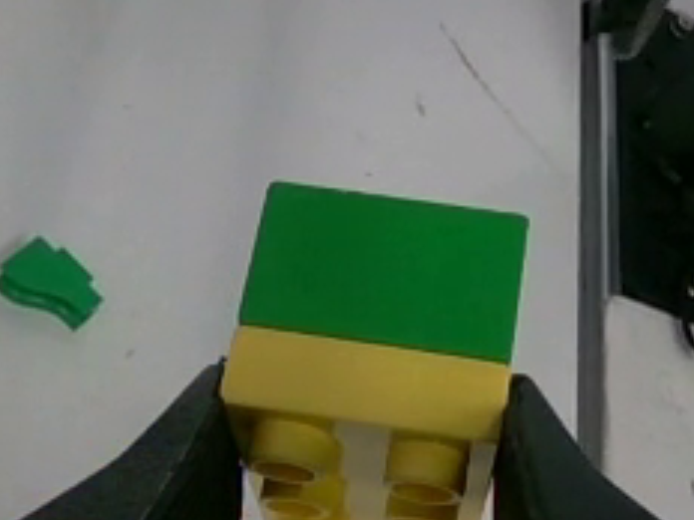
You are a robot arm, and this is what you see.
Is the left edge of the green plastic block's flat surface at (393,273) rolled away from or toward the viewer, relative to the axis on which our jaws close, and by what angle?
Toward by 1 degree.

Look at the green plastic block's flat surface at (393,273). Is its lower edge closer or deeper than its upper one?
Closer.

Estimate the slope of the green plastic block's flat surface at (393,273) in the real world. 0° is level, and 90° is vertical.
28 degrees.

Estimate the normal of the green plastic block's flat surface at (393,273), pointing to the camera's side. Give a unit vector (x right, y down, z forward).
(-0.03, -0.48, -0.88)

